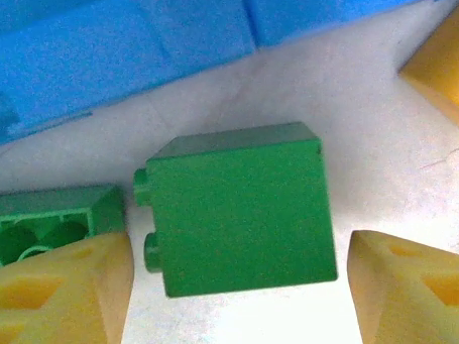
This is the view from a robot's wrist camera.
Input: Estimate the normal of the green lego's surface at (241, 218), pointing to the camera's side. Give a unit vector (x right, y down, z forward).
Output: x=-0.07, y=0.23, z=-0.97
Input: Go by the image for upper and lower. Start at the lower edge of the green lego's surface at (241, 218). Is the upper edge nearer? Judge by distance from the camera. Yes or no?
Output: Yes.
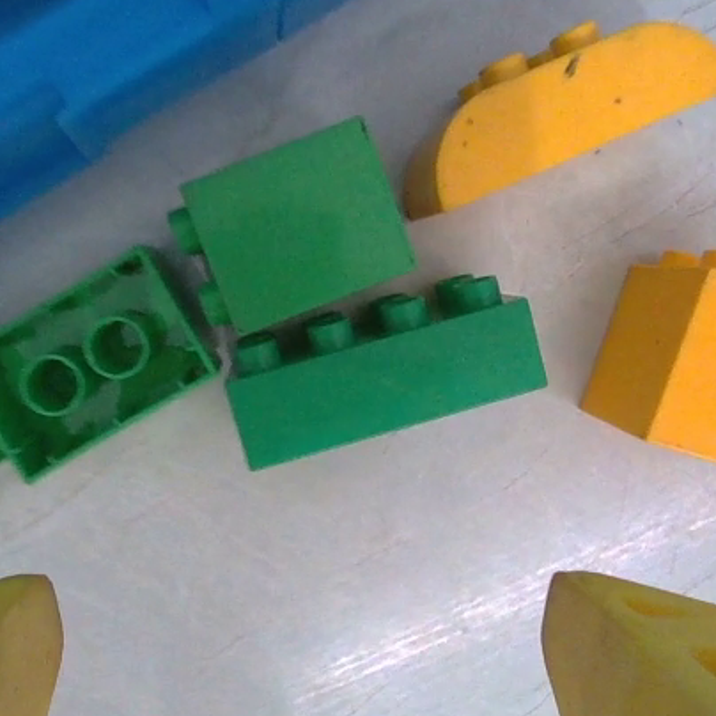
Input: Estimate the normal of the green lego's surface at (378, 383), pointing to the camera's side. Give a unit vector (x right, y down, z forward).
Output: x=0.12, y=0.15, z=-0.98
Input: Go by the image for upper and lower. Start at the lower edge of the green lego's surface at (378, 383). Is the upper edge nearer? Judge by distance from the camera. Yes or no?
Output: Yes.
